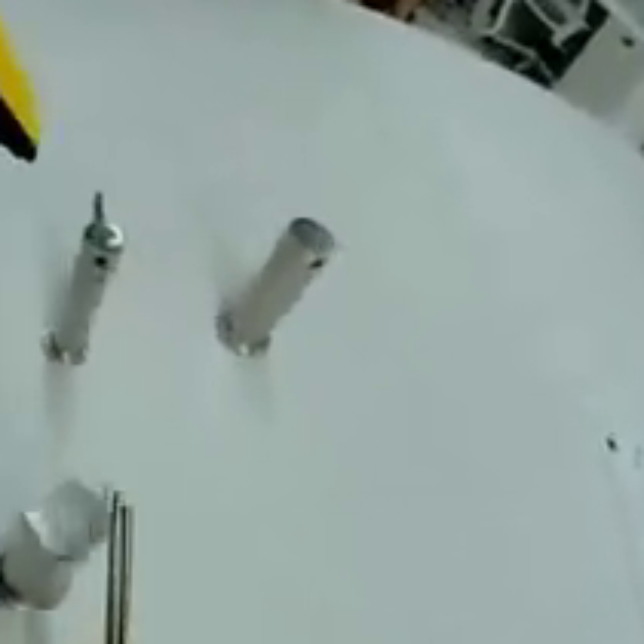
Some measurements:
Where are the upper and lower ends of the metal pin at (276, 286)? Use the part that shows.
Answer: (322, 225) and (229, 347)
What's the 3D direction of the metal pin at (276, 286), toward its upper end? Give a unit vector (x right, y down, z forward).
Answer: [0.52, -0.56, -0.65]
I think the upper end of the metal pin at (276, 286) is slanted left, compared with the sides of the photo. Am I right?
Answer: no
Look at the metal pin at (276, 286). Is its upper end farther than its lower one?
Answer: no
